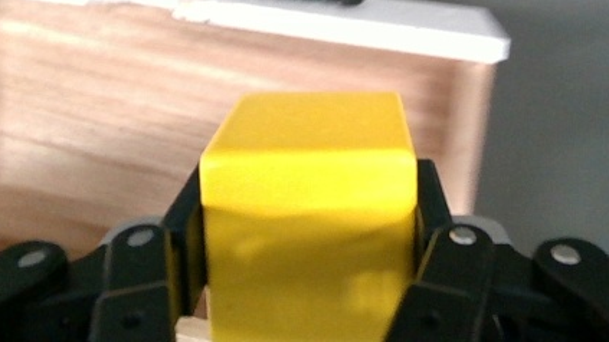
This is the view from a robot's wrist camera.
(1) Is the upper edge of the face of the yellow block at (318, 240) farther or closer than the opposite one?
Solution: Closer.
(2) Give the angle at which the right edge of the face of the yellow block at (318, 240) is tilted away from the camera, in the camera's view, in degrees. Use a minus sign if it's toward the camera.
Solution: -3
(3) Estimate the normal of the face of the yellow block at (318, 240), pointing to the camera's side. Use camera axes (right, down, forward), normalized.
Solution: x=-0.07, y=0.41, z=-0.91
